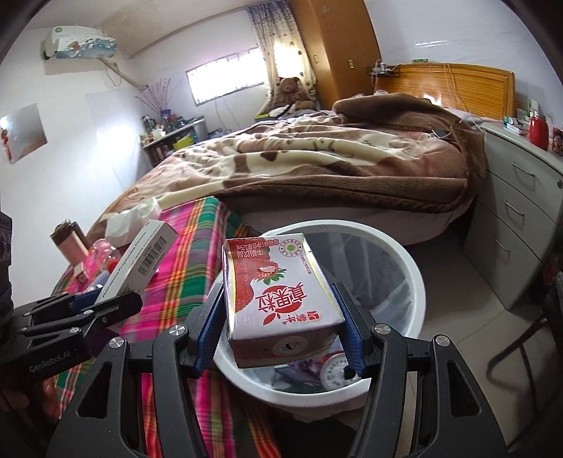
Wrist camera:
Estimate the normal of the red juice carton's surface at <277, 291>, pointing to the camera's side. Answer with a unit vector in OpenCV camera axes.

[-0.02, -0.82, -0.57]

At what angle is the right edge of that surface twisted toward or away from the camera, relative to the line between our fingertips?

Toward by 2°

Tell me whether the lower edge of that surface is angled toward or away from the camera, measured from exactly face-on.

Toward

